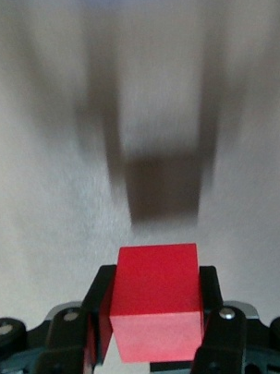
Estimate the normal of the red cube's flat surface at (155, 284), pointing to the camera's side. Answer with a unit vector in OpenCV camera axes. [-0.11, -0.80, -0.59]
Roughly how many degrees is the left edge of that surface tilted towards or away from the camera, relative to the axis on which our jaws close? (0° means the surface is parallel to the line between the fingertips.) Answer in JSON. {"direction": "away", "degrees": 2}
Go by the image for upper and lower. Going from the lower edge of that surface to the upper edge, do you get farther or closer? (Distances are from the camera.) farther
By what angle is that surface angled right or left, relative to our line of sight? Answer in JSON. {"direction": "left", "degrees": 7}
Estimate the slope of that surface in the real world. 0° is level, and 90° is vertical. 89 degrees
